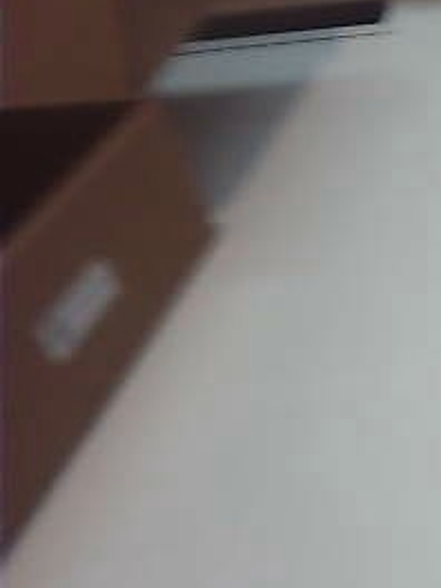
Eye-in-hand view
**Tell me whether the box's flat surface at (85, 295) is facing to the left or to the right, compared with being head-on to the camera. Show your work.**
Normal (right, down, forward): x=0.90, y=-0.08, z=-0.43
Result: To the right.

